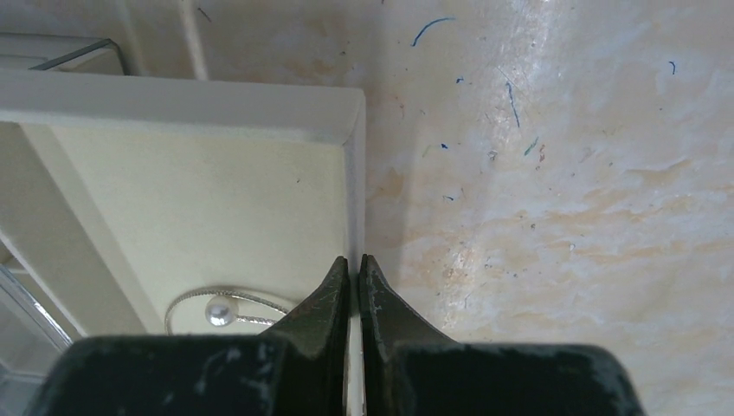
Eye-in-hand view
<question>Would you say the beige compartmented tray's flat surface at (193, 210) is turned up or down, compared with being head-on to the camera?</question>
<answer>down</answer>
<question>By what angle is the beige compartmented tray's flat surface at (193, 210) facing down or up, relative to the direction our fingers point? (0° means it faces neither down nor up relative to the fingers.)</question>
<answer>12 deg up</answer>
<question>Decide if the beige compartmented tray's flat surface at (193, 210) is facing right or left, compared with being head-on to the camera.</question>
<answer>left</answer>
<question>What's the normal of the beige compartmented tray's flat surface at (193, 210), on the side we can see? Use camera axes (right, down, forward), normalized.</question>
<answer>x=-0.14, y=0.60, z=-0.79</answer>
